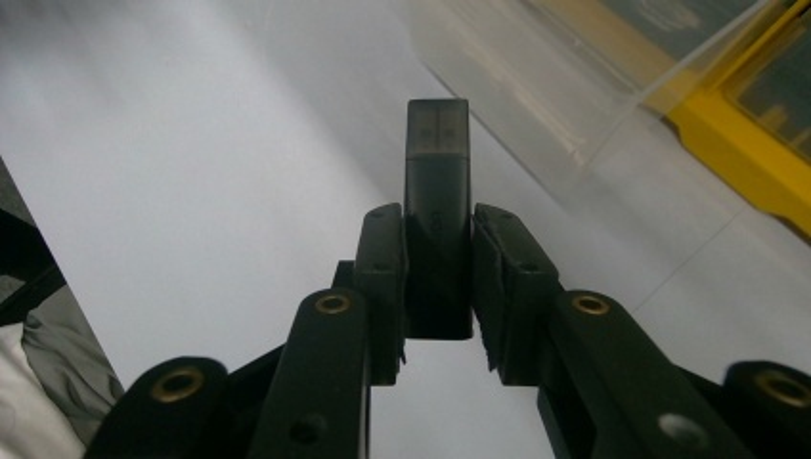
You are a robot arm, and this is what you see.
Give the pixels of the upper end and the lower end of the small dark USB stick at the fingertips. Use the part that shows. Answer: (436,99) and (439,339)
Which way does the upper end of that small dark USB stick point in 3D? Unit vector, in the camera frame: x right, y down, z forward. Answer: x=-0.01, y=-1.00, z=-0.04
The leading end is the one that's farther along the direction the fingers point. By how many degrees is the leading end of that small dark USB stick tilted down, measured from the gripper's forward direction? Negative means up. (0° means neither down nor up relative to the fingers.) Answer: -74
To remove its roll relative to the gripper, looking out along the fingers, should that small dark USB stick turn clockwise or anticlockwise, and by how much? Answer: turn it clockwise by 1°
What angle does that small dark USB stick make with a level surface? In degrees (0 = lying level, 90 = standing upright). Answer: 20°
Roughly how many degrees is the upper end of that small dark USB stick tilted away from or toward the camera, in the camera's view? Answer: toward the camera by 1°
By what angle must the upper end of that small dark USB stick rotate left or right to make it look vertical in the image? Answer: turn it right by 1°
